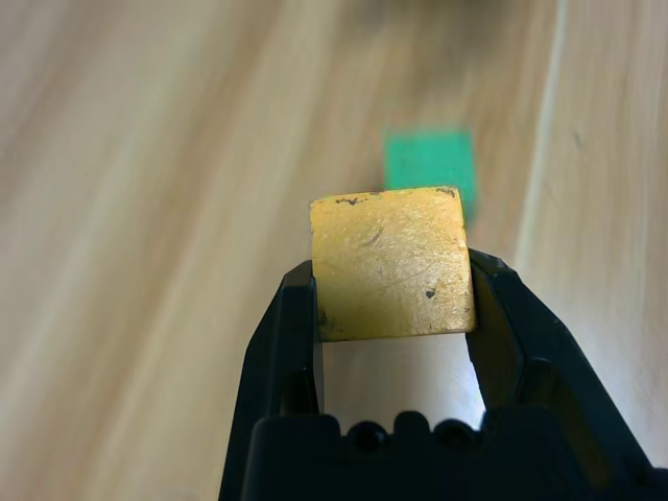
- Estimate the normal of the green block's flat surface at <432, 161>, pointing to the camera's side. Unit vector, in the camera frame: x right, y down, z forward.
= (-0.15, -0.31, -0.94)
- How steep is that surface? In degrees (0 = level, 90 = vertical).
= 2 degrees
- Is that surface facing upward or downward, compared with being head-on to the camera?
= up
